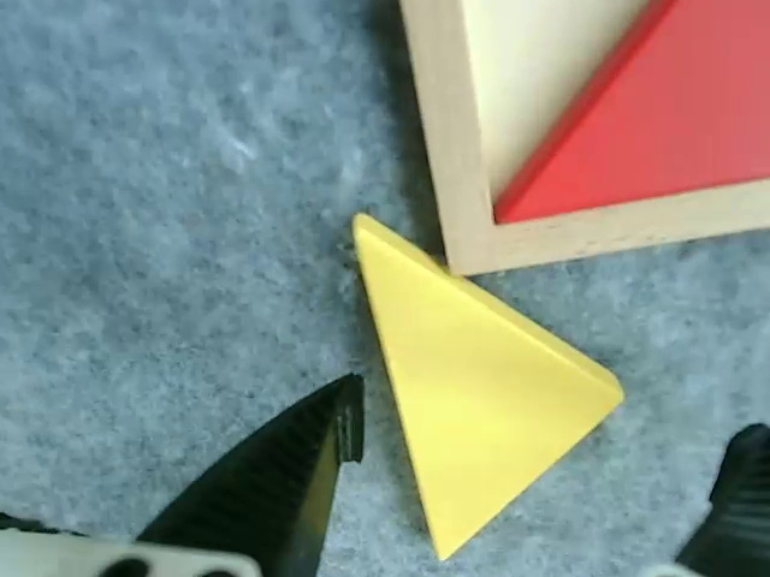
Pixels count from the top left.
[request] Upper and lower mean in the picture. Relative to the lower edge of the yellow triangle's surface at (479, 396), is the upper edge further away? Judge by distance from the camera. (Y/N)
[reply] N
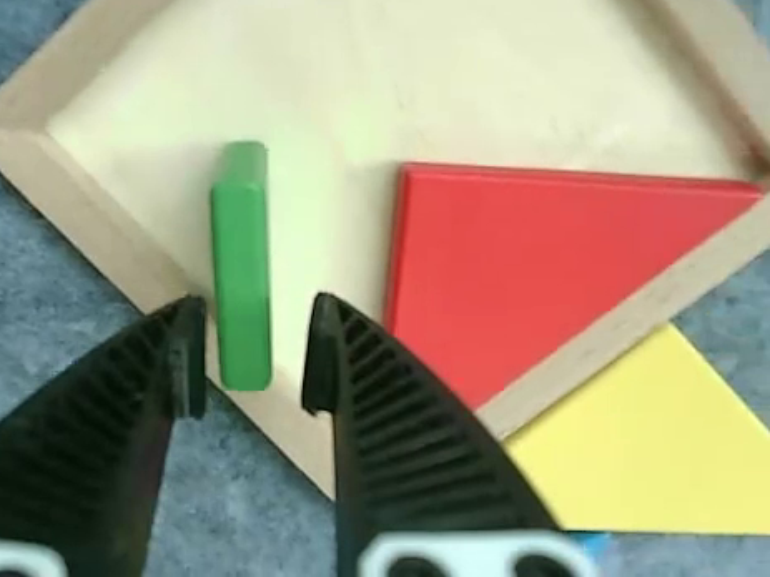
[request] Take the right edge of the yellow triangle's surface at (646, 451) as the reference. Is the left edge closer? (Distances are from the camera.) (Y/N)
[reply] Y
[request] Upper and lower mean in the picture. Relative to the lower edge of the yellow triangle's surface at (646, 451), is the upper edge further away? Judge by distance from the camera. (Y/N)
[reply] N
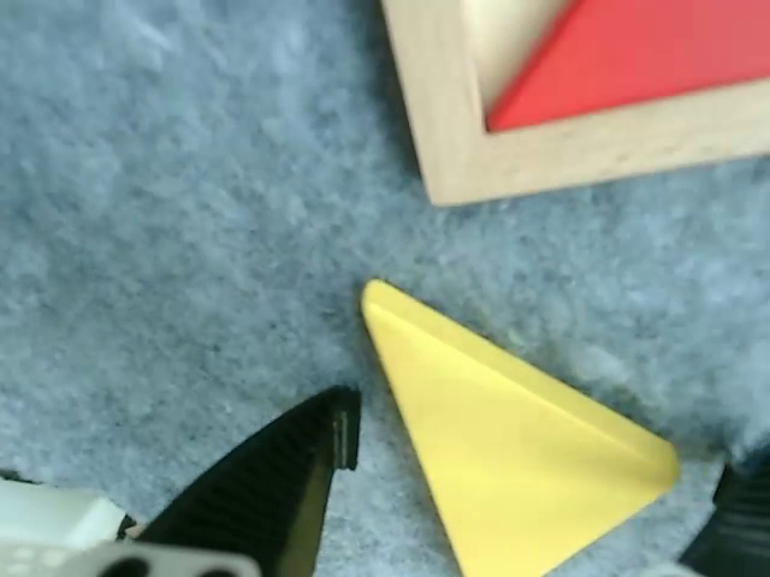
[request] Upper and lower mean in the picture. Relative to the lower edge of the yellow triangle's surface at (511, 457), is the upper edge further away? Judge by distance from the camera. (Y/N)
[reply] N
